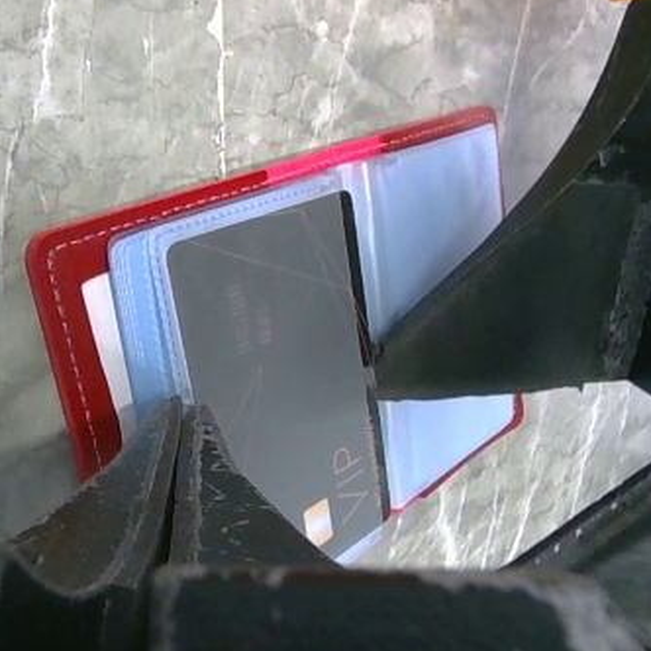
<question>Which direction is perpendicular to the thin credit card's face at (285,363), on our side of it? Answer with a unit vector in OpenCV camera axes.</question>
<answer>x=0.76, y=0.06, z=-0.65</answer>
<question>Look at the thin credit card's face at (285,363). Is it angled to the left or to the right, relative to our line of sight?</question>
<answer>right</answer>
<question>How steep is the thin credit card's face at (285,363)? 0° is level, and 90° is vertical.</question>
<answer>3°</answer>
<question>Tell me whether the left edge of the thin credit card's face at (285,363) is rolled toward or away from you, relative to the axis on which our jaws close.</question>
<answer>toward</answer>
